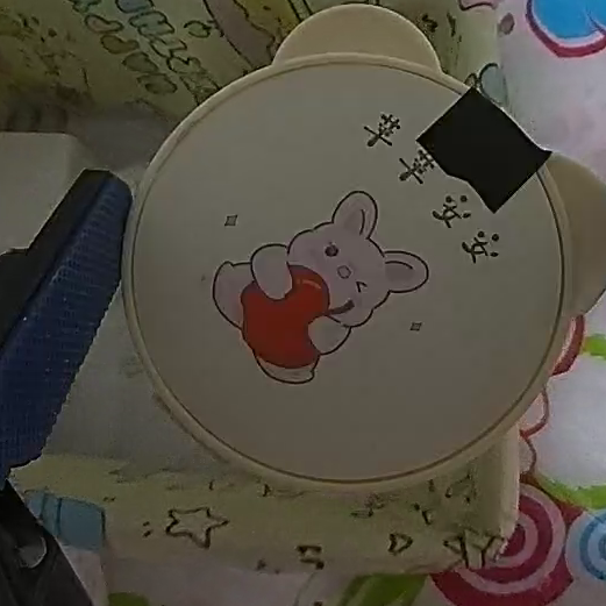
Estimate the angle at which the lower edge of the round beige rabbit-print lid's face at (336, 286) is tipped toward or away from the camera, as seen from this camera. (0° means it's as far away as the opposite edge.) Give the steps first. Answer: Normal (right, down, forward): (-0.14, 0.05, -0.99)
Result: 2 deg away
